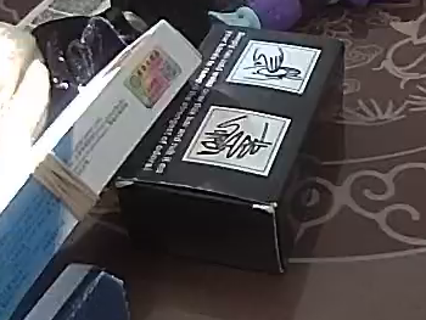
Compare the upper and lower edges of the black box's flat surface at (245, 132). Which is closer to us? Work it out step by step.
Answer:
Normal (right, down, forward): x=-0.09, y=-0.74, z=-0.66
Result: Lower
